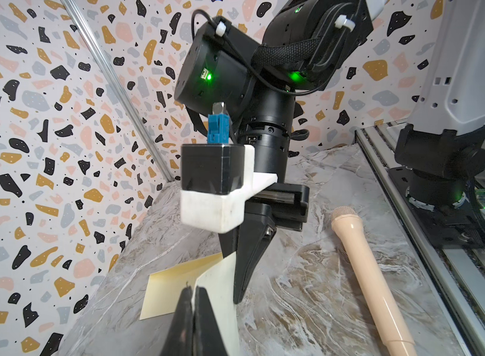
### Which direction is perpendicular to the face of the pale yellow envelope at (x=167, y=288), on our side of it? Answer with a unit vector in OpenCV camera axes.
[-0.29, -0.79, -0.54]

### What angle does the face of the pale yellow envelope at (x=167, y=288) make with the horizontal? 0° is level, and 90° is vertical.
1 deg.

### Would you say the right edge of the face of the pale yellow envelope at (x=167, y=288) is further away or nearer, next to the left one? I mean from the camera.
Nearer.

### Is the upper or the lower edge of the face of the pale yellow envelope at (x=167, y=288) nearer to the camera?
The lower edge.

